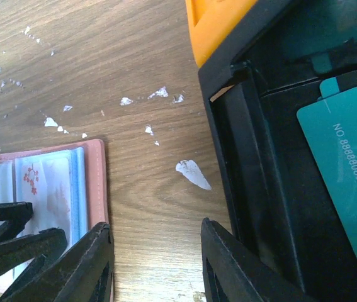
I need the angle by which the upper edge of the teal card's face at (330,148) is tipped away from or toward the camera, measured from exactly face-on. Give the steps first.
Normal (right, down, forward): [-0.43, -0.04, -0.90]
Result: Away by 3 degrees.
